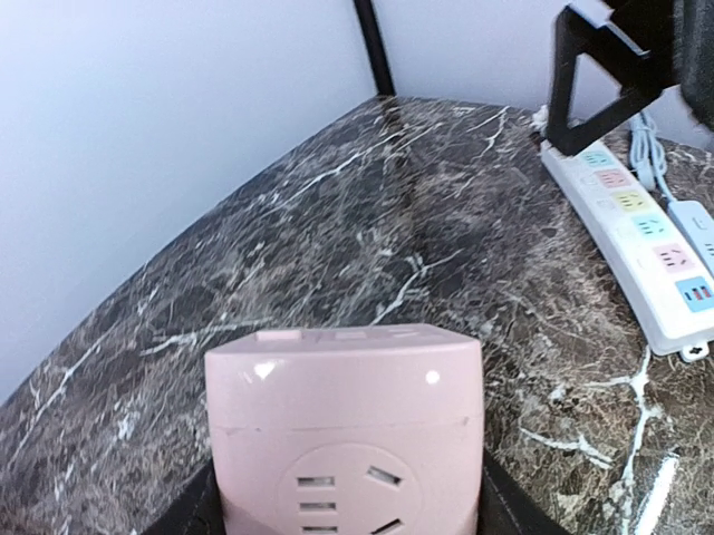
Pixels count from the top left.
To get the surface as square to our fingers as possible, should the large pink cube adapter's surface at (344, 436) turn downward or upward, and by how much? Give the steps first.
Normal (right, down, forward): x=0.00, y=-0.08, z=-1.00
Fingers: x=-0.02, y=-0.40, z=0.92
Result: turn it downward by 28°
